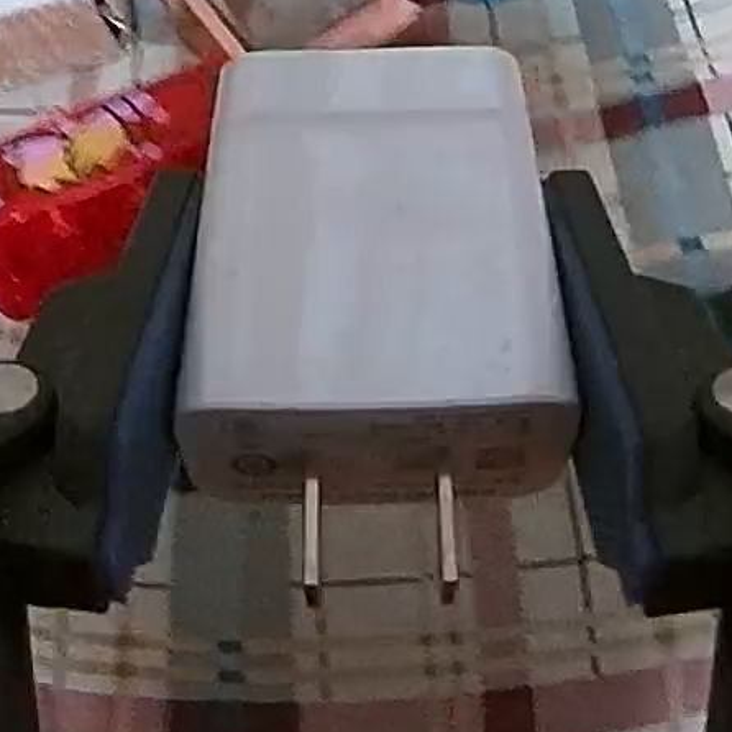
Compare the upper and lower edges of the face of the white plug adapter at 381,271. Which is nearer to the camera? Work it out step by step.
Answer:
Normal (right, down, forward): (0.00, -0.51, -0.86)
Result: The lower edge
